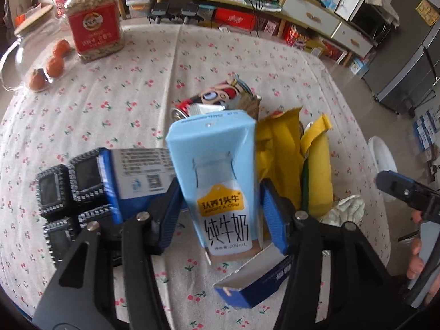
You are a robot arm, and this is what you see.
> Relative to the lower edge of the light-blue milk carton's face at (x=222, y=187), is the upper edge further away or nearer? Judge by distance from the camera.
nearer
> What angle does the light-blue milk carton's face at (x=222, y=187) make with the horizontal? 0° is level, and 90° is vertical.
47°
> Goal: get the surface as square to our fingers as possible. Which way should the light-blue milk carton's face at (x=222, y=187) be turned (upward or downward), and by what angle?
turn it up by 2°
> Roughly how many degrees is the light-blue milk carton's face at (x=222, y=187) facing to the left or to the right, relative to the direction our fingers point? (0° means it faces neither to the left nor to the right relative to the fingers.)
right by 4°
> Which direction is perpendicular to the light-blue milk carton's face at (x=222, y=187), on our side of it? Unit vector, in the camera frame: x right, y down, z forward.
x=0.08, y=0.44, z=-0.89
